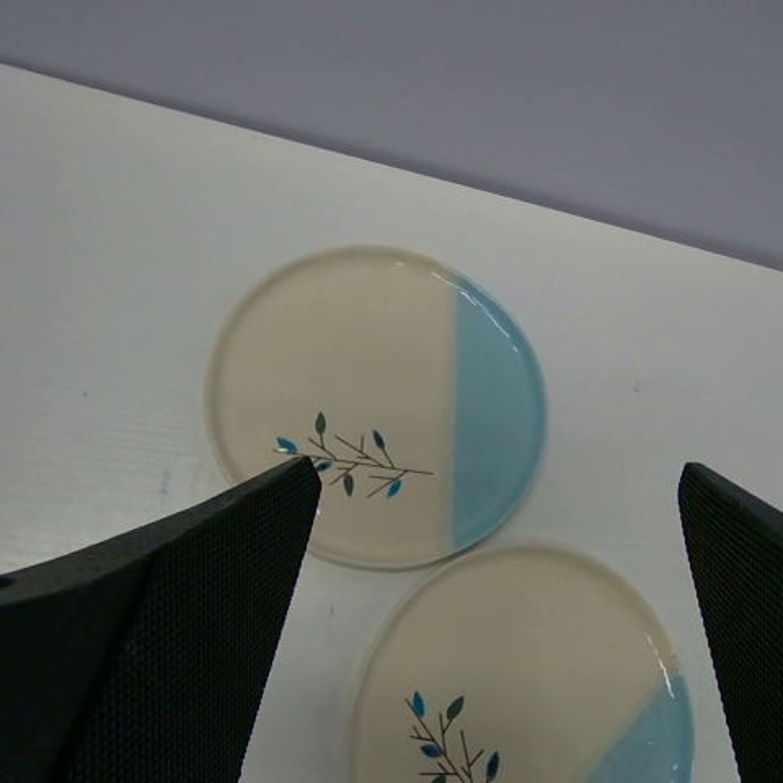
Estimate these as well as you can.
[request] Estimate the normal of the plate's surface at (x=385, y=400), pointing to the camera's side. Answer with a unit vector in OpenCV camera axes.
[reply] (0.17, -0.35, -0.92)
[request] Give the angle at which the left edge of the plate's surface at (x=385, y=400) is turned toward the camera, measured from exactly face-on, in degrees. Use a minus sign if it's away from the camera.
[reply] 10
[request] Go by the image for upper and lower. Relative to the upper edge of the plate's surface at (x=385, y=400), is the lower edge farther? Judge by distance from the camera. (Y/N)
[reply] N
